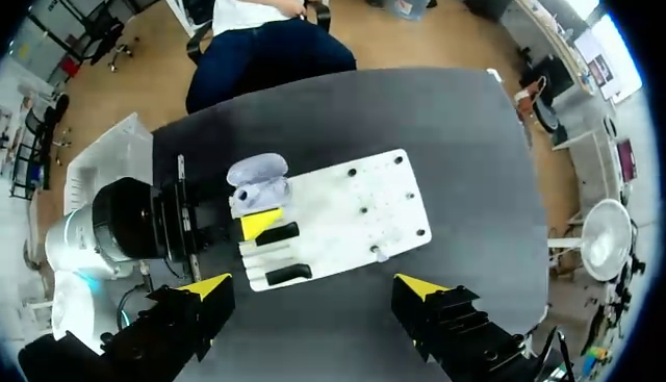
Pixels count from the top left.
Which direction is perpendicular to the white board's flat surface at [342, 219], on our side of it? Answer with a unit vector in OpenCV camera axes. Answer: x=0.04, y=-0.17, z=-0.99
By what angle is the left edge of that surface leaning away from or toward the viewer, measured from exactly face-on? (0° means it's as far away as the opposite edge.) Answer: 5 deg toward the viewer
